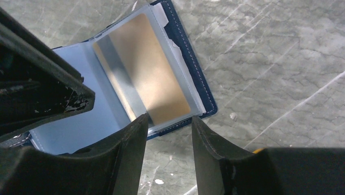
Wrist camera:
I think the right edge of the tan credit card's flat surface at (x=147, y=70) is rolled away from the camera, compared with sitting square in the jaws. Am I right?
no
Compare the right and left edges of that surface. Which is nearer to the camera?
right
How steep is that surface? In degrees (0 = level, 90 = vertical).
3°
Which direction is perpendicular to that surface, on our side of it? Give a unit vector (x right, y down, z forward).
[-0.18, 0.19, -0.97]
